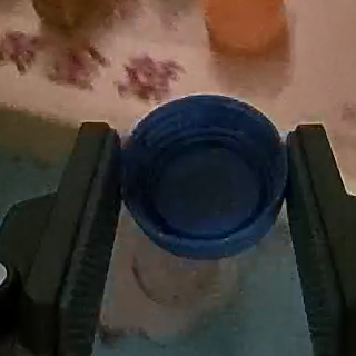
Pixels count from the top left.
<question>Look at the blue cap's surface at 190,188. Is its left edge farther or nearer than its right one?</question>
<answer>farther</answer>
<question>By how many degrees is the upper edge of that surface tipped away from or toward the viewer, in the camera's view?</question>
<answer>away by 10°</answer>
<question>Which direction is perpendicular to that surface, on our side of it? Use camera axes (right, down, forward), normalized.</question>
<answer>x=-0.25, y=-0.19, z=-0.95</answer>
